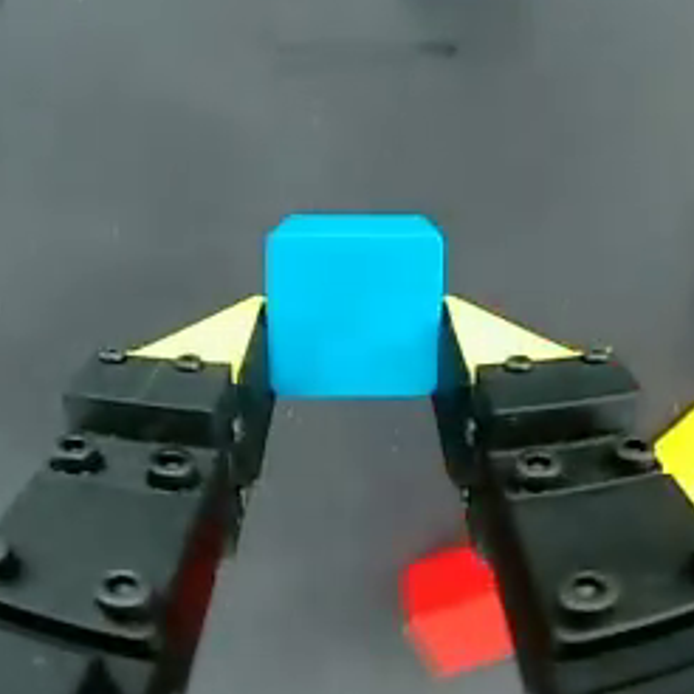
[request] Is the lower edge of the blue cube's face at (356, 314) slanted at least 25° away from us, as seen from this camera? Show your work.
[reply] Normal (right, down, forward): [-0.02, 0.29, -0.96]
Result: No.
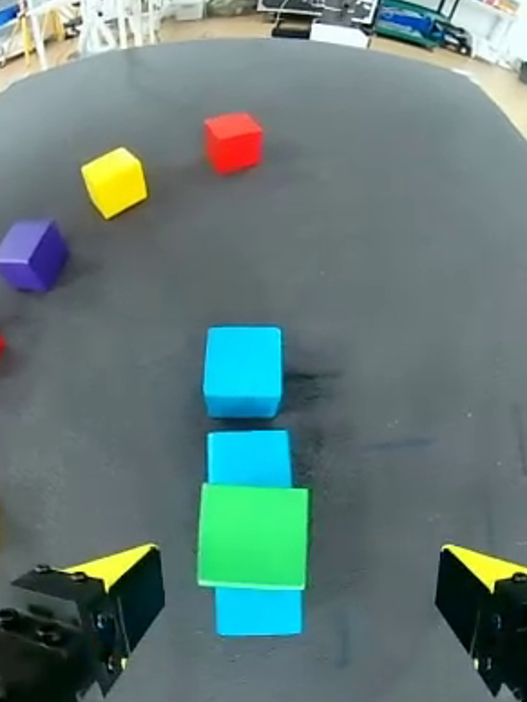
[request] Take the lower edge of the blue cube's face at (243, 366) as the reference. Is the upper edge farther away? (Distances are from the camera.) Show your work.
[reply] Normal (right, down, forward): [0.04, -0.43, -0.90]
Result: Yes.
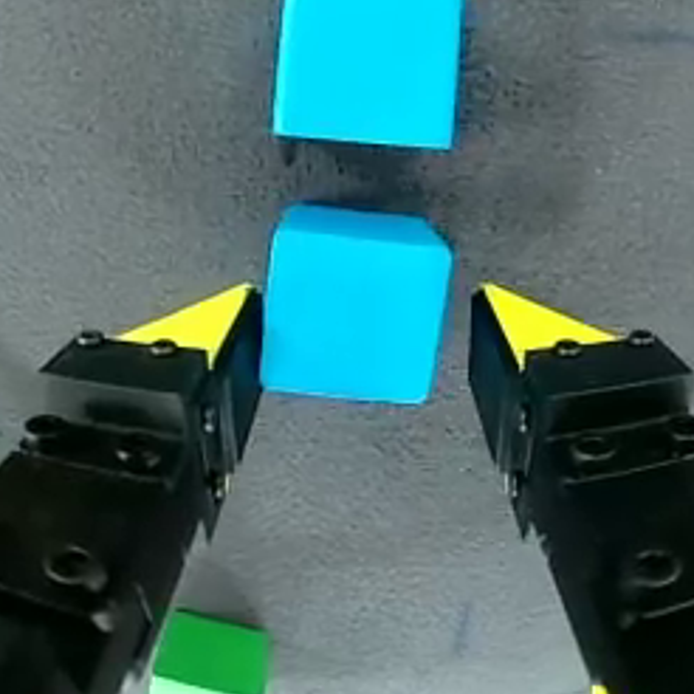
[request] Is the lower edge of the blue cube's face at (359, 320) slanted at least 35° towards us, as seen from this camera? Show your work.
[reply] Normal (right, down, forward): [-0.01, 0.40, -0.92]
Result: No.
